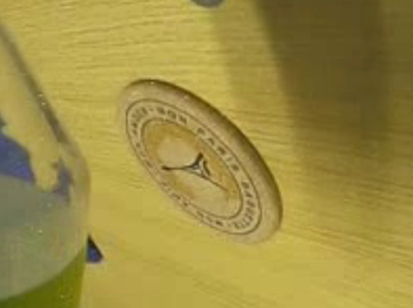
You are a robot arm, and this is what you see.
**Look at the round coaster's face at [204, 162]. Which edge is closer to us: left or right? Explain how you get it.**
Normal (right, down, forward): (-0.61, 0.64, -0.47)
Result: The right edge

